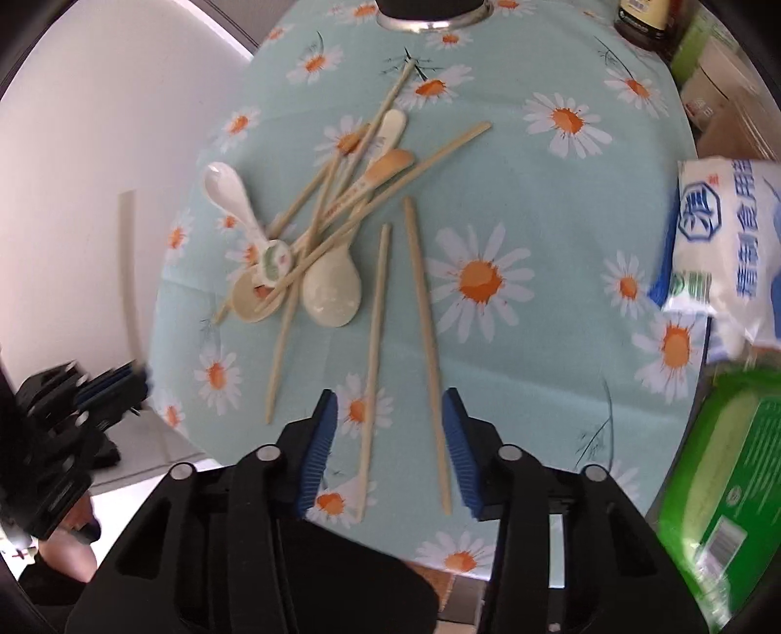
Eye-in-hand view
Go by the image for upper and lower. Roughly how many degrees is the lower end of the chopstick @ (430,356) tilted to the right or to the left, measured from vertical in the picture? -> right by 7°
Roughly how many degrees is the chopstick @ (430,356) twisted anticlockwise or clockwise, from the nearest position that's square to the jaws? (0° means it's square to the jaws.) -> anticlockwise by 8°
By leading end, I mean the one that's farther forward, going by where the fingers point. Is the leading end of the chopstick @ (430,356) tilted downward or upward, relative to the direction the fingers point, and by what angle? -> up by 71°
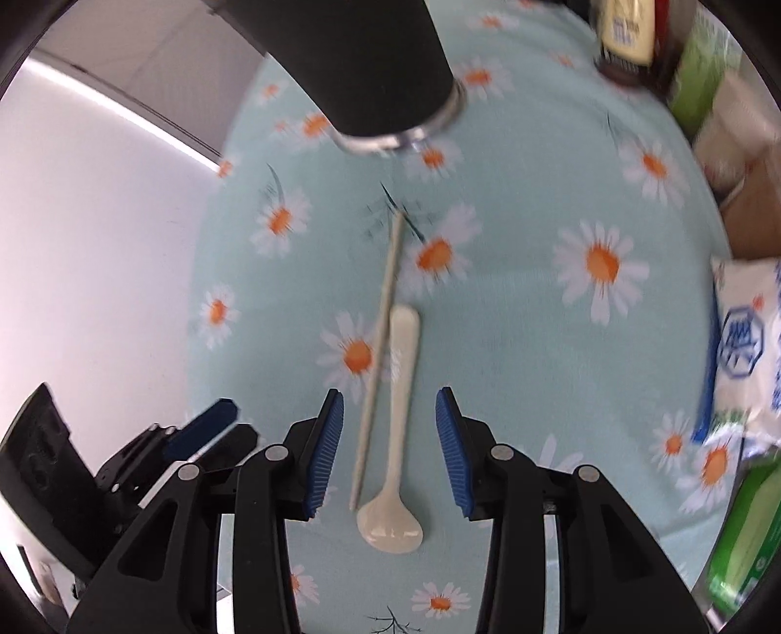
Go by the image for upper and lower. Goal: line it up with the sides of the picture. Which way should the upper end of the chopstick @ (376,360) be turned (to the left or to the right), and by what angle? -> turn it left by 9°
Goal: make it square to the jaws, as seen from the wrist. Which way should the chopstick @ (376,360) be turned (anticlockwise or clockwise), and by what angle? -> turn it anticlockwise by 9°
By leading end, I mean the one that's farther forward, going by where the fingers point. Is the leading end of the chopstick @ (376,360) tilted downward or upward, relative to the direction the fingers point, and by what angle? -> up by 70°
